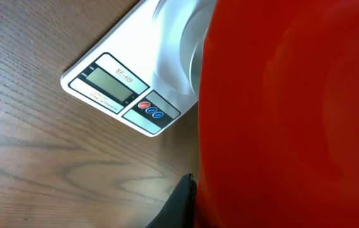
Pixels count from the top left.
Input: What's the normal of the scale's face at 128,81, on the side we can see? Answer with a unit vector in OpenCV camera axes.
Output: (0.38, 0.65, -0.66)
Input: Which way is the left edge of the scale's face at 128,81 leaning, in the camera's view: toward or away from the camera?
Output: toward
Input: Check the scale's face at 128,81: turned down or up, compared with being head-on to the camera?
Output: down
